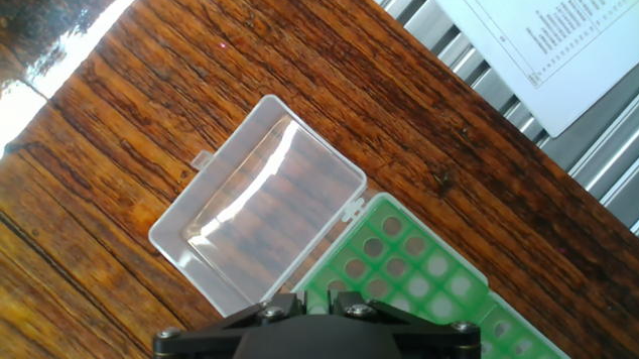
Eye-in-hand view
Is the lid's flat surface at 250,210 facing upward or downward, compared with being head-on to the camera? down
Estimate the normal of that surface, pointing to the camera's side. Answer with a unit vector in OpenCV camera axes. x=-0.01, y=0.07, z=-1.00
